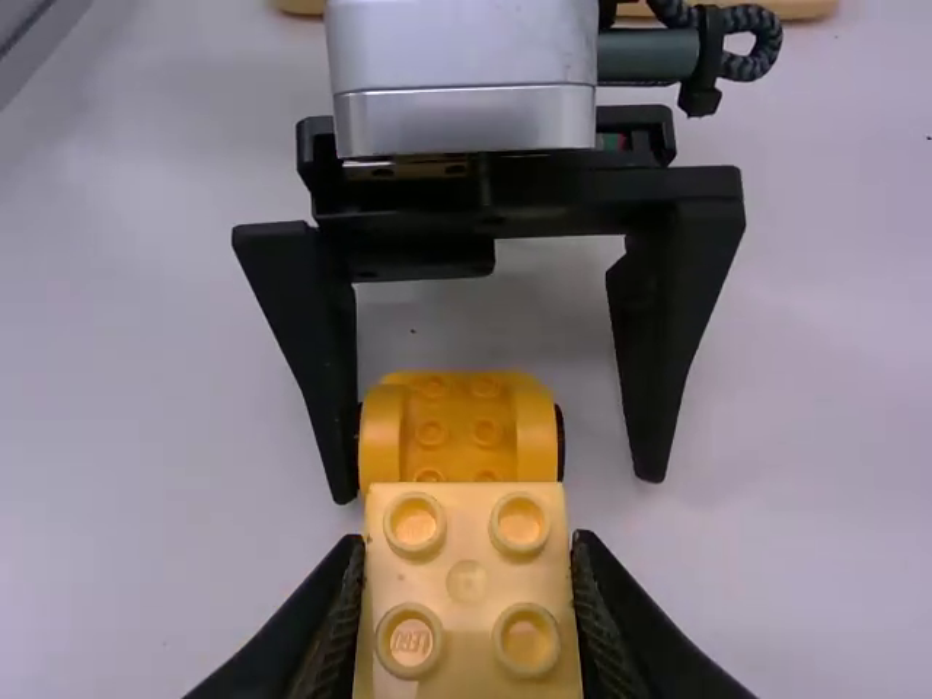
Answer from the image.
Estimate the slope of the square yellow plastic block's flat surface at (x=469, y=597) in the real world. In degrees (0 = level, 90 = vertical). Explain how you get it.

Normal (right, down, forward): (-0.03, -0.49, -0.87)
Up: (0.00, -0.59, -0.81)
Result: 6°

